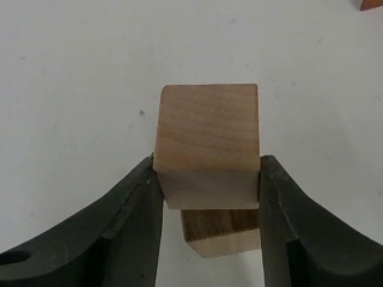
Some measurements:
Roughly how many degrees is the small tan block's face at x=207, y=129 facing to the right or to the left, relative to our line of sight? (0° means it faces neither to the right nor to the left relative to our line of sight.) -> 7 deg left.
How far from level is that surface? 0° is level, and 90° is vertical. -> 7 deg.
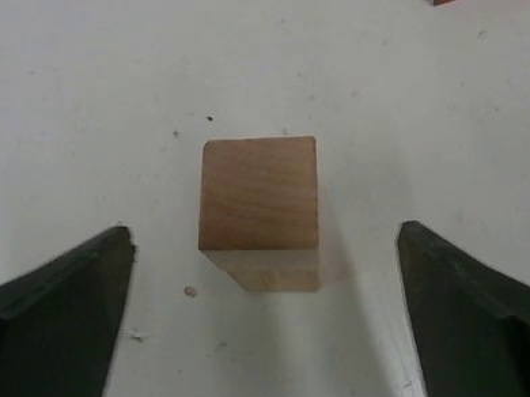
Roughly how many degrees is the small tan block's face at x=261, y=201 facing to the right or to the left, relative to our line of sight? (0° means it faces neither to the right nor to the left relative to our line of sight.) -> 7 deg left.
